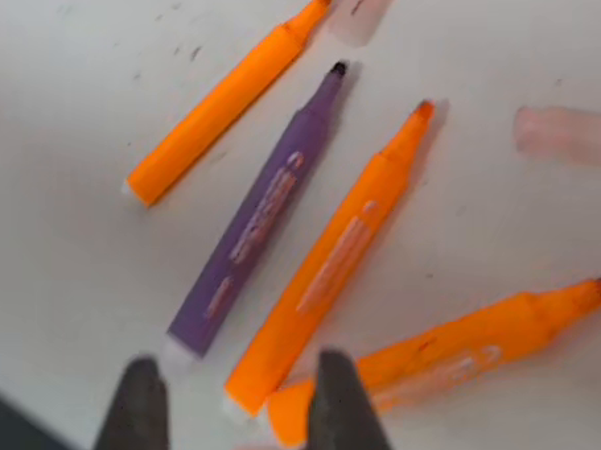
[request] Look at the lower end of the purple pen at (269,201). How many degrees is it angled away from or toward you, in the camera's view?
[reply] 4° toward me
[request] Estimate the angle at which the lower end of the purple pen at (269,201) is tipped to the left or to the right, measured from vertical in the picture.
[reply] 30° to the left
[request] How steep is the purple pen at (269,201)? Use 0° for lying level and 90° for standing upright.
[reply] 1°
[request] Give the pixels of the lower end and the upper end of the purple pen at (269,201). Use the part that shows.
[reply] (183,346) and (348,66)
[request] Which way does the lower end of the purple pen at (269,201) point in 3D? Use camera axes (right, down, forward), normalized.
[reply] [-0.54, 0.84, -0.07]
